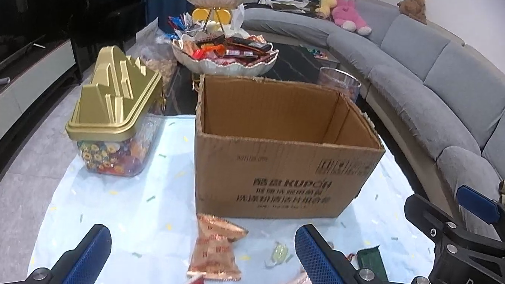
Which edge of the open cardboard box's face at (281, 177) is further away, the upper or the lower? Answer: Lower
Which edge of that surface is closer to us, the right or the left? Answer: Left
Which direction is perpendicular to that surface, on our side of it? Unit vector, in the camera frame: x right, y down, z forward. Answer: (0.09, 0.66, -0.75)
